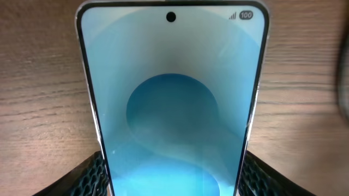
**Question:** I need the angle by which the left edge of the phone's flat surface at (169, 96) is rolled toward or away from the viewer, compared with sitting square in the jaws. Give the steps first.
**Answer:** Normal (right, down, forward): [-0.01, 0.35, -0.94]
Line between the fingertips: [1.00, 0.01, 0.00]
Result: 0 degrees

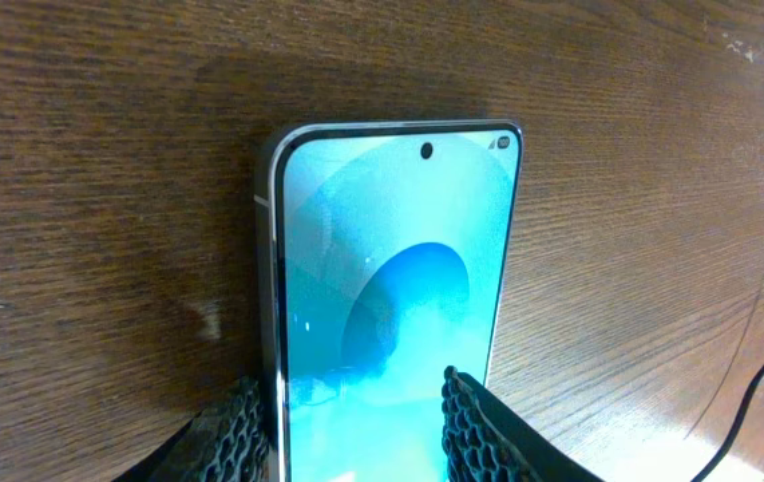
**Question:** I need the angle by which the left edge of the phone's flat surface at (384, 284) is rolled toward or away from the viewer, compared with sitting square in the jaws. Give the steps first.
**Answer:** Normal (right, down, forward): [0.58, 0.25, -0.78]
Line between the fingertips: [1.00, 0.01, 0.06]
Result: Toward the viewer by 33 degrees

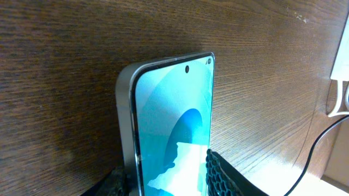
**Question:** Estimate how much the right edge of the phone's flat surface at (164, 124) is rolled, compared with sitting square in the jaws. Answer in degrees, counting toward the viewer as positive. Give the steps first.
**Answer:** Normal (right, down, forward): [0.74, 0.19, -0.65]
Line between the fingertips: [1.00, 0.01, 0.00]
Result: -48

